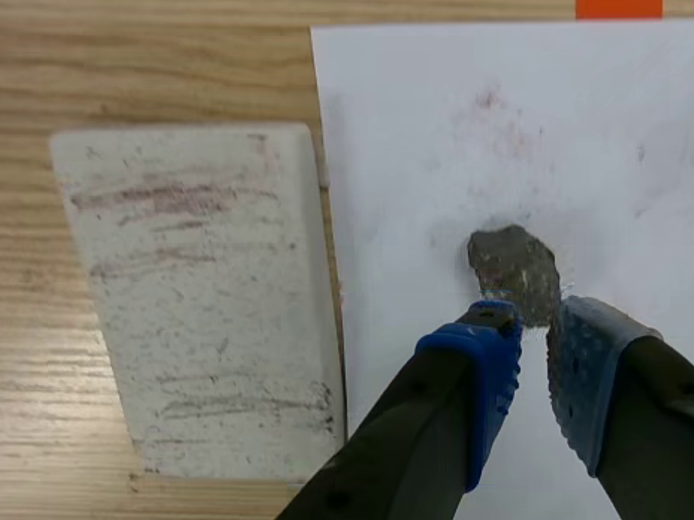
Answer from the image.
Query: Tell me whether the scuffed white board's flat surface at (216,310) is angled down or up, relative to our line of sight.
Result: down
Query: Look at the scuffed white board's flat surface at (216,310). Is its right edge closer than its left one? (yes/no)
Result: yes
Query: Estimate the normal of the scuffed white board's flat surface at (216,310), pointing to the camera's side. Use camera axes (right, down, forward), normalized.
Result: (-0.24, 0.29, -0.93)
